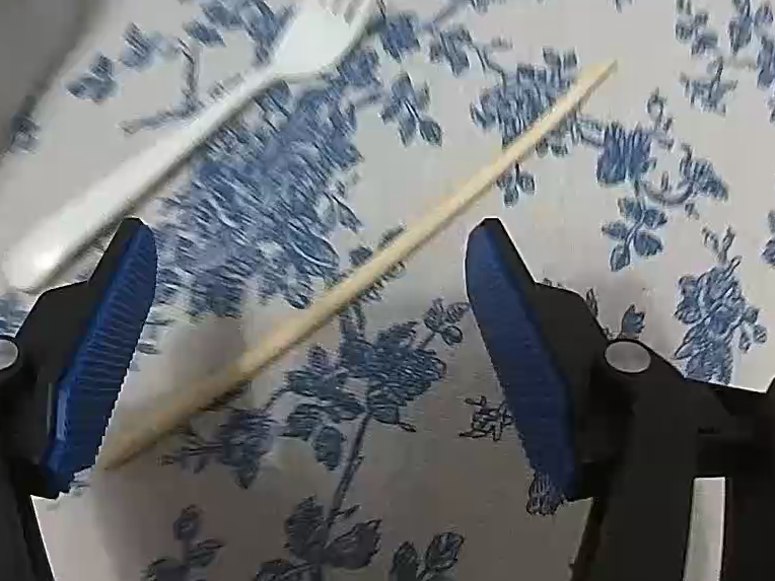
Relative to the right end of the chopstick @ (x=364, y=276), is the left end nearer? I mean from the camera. yes
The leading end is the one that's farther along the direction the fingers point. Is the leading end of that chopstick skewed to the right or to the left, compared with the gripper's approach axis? right
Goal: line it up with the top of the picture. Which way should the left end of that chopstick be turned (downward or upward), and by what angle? turn it 38 degrees up
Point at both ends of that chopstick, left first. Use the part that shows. (x=95, y=463) and (x=613, y=59)
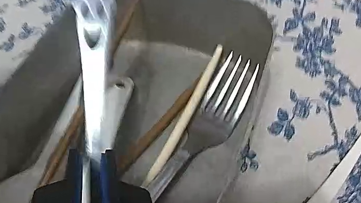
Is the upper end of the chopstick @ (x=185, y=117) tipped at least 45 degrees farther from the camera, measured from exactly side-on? no
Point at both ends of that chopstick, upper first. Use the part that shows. (x=221, y=45) and (x=146, y=187)
